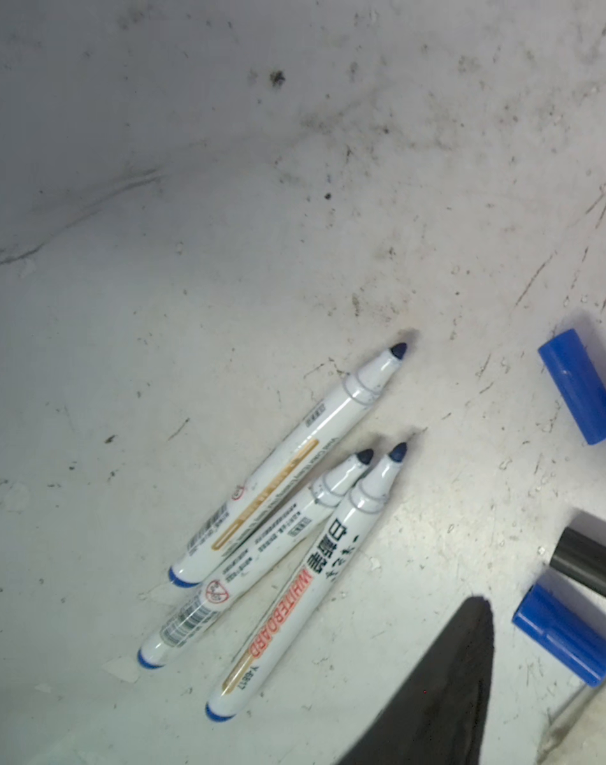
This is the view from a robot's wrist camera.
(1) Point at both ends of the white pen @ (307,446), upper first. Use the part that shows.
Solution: (406,344) and (173,583)
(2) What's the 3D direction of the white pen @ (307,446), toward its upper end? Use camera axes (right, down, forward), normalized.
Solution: x=0.55, y=-0.65, z=-0.53
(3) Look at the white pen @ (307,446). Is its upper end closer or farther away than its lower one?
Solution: Closer.
